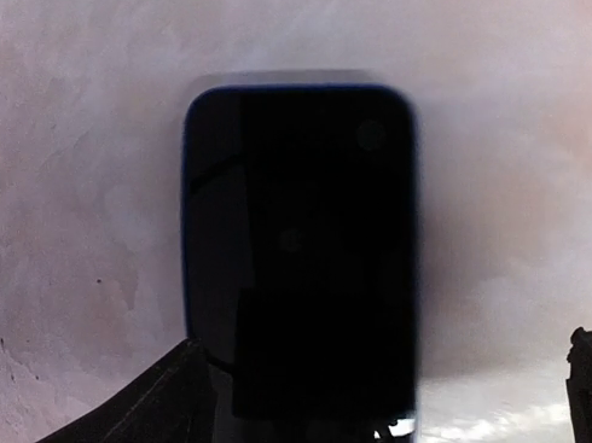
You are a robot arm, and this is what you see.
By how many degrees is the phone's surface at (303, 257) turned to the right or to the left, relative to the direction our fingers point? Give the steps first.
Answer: Normal (right, down, forward): (-0.14, 0.06, -0.99)
Fingers: (0.17, -0.57, 0.80)
Result: To the right by 5°.
